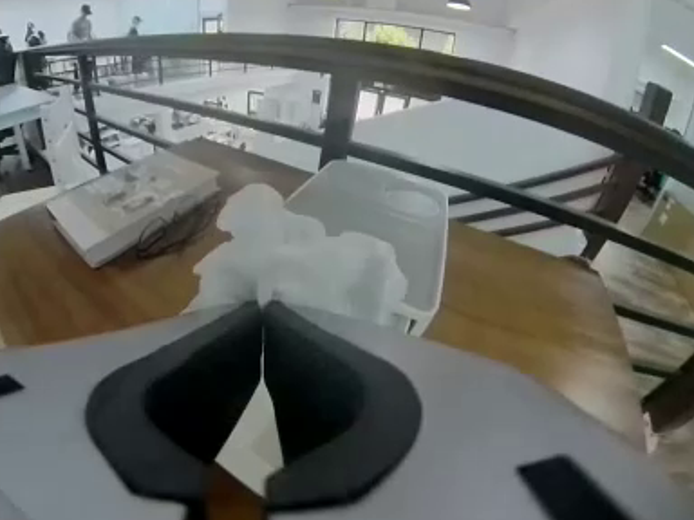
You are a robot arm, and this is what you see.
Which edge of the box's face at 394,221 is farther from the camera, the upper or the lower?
The upper edge
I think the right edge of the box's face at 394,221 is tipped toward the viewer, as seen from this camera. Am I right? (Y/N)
N
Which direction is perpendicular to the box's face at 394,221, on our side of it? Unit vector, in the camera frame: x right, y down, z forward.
(0.23, -0.63, -0.74)
